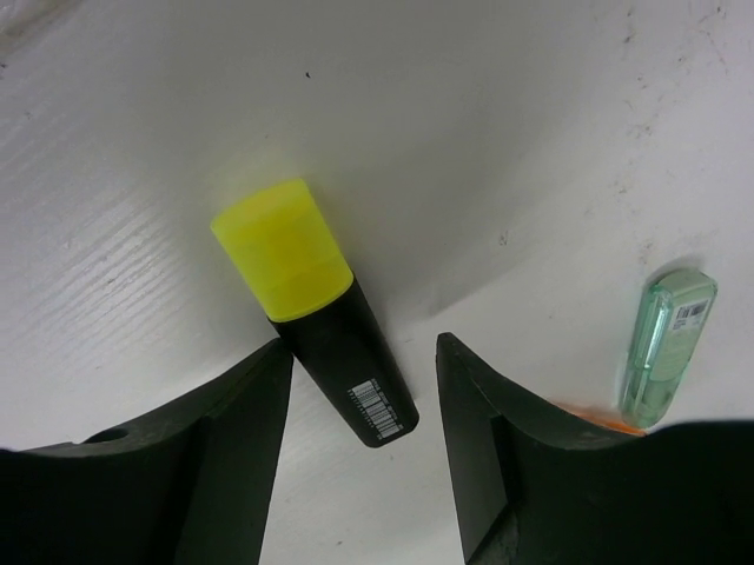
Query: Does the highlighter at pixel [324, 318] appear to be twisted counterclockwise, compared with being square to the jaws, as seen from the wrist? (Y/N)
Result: Y
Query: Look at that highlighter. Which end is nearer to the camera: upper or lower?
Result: upper
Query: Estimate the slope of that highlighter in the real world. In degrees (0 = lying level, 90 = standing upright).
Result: 2 degrees
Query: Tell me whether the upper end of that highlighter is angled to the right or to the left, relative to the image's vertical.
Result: left
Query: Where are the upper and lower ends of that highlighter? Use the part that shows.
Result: [250, 196] and [397, 439]
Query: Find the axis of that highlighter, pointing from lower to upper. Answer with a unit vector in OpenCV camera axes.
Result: x=-0.37, y=-0.76, z=-0.53
